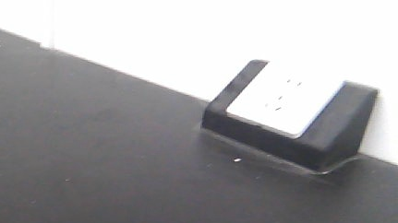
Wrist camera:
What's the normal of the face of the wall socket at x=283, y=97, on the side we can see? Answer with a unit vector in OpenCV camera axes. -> x=-0.20, y=-0.70, z=-0.68
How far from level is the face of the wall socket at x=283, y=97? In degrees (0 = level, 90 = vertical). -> 32 degrees
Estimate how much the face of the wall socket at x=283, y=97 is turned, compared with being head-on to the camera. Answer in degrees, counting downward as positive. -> -46
